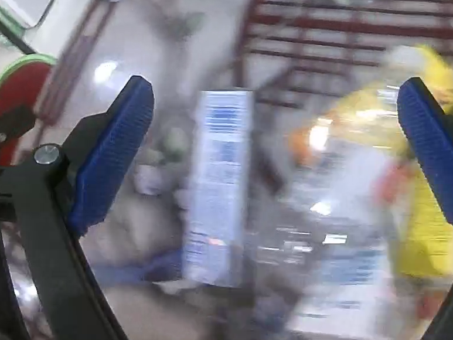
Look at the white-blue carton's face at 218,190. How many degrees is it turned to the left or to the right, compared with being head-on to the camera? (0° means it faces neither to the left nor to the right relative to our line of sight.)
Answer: 21 degrees left
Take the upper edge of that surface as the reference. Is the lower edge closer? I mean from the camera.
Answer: yes
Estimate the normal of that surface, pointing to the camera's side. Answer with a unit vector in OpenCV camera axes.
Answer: [-0.34, -0.20, -0.92]
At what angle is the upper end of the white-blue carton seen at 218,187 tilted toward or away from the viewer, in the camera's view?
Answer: 8 degrees away
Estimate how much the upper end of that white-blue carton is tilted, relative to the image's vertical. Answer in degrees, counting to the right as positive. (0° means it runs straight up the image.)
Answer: 5
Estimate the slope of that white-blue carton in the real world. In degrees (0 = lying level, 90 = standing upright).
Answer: 1 degree
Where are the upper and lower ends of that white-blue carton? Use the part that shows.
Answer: 228,87 and 211,285
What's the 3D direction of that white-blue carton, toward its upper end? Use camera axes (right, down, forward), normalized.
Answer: [0.09, -0.98, 0.18]
